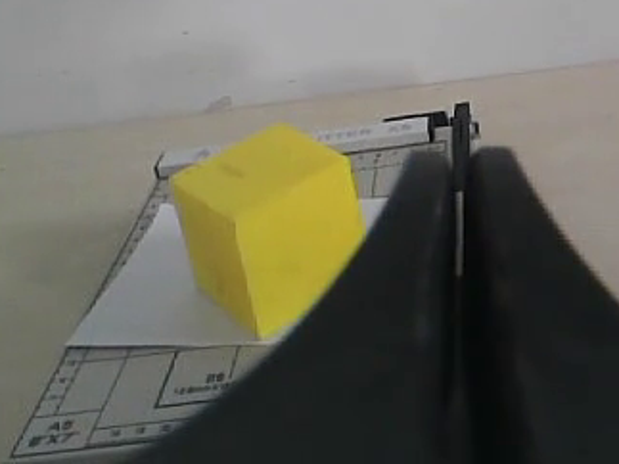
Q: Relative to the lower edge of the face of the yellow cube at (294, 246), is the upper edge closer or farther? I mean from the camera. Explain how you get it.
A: Normal (right, down, forward): x=0.56, y=0.37, z=-0.74
Result: closer
